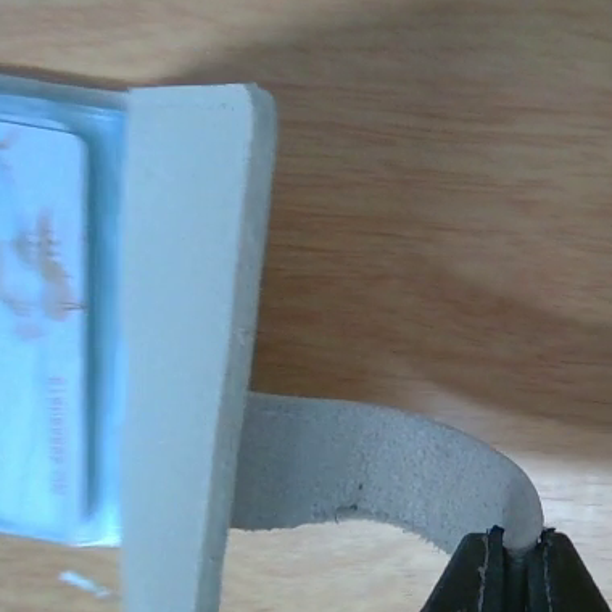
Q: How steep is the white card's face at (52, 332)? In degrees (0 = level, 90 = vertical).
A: 2°
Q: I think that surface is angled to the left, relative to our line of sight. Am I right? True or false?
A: True
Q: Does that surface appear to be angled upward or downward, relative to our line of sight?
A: Down
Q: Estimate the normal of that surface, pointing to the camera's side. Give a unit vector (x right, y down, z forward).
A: (-0.37, 0.16, -0.92)
